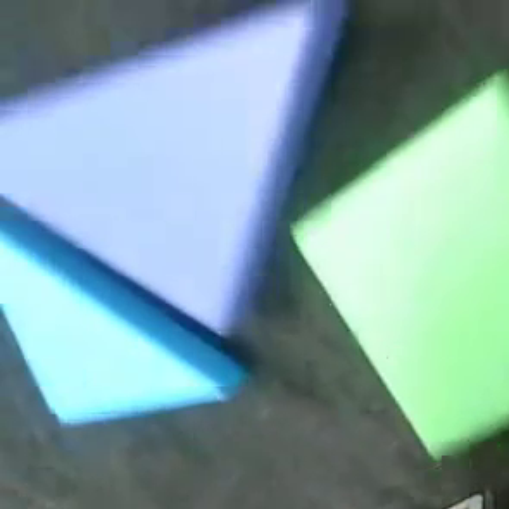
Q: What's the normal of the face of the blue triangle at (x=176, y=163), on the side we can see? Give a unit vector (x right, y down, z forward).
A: [-0.58, 0.22, -0.78]
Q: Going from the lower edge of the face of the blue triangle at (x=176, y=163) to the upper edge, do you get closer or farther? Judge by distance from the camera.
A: closer
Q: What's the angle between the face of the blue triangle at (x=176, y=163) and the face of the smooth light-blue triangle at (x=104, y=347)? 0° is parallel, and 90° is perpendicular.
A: 1 deg
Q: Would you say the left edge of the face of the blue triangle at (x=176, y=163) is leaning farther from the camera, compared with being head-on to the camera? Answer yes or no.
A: yes
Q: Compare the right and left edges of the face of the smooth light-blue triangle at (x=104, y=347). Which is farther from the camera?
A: left
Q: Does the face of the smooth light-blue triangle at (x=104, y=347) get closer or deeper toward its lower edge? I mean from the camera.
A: deeper
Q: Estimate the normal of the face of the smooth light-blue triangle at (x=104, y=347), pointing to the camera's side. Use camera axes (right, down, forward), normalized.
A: [-0.59, 0.23, -0.77]
